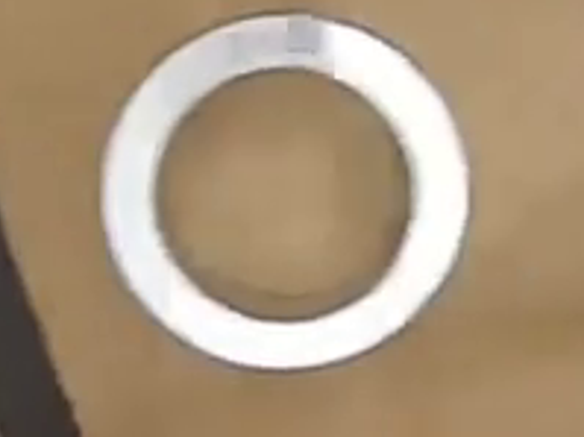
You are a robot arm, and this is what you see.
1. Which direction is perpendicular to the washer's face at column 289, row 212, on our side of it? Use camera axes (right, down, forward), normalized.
[-0.01, 0.18, -0.98]
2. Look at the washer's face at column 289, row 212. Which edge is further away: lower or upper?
The lower edge.
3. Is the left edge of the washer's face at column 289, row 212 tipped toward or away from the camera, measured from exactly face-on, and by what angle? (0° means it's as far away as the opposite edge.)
Away from the camera by 1°.
